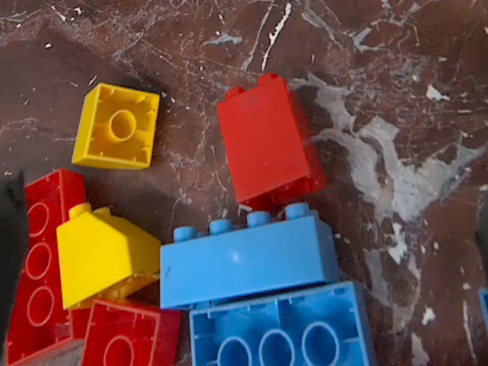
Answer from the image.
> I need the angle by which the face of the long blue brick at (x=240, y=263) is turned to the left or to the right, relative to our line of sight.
21° left.
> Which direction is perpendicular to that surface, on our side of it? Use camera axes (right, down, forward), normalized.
(-0.35, -0.13, -0.93)
